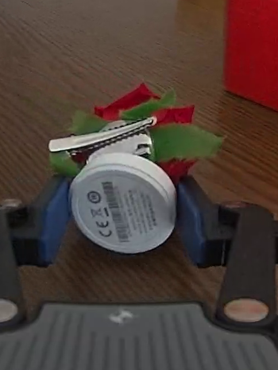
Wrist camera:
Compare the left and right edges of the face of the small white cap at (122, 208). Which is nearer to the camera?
Right
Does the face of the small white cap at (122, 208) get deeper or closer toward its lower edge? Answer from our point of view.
Deeper
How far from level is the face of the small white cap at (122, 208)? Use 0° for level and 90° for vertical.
78°
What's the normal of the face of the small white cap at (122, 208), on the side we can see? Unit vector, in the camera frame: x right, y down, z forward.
(-0.20, 0.58, -0.79)
